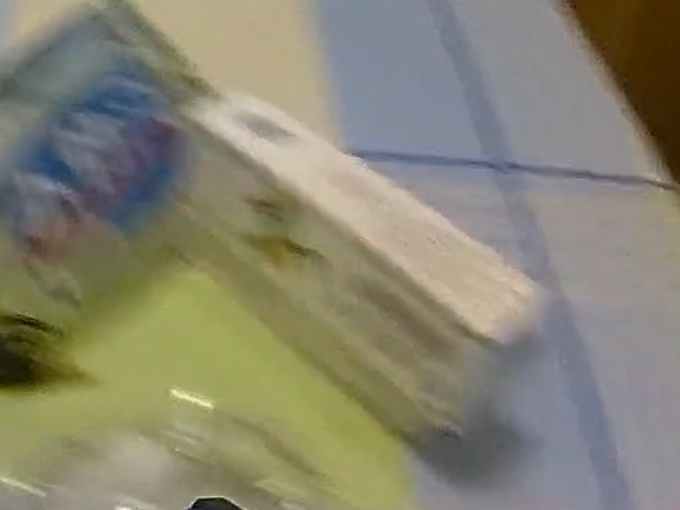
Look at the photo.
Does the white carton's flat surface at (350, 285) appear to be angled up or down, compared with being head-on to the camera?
down

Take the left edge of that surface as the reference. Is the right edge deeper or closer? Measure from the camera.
closer

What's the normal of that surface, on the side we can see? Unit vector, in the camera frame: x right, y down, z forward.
x=-0.65, y=0.40, z=-0.65

